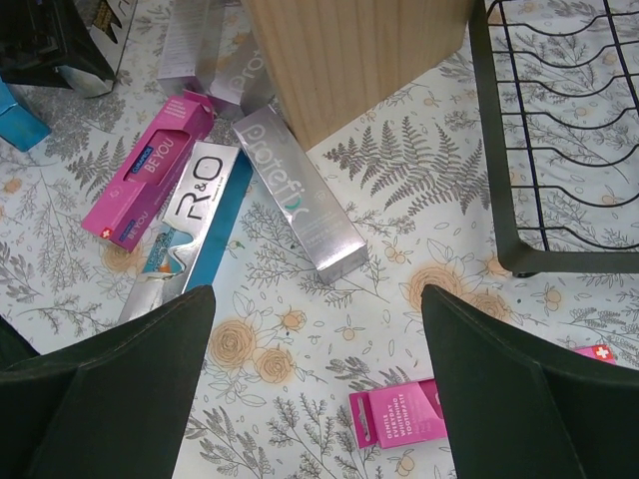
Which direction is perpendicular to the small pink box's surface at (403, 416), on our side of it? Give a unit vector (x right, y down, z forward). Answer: x=-0.16, y=-0.38, z=-0.91
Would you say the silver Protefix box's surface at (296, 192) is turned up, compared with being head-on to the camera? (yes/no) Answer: Yes.
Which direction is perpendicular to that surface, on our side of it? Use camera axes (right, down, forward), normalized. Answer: x=-0.16, y=-0.37, z=-0.91
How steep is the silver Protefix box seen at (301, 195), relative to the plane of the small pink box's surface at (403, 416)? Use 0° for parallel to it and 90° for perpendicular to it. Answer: 0°.
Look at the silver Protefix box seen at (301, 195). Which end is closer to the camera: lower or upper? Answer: The lower end.
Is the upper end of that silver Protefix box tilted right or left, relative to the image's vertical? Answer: Left.
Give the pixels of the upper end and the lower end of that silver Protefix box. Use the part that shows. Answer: (247, 115) and (351, 272)
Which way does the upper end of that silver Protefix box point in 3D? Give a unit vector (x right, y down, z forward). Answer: x=-0.50, y=-0.77, z=0.40
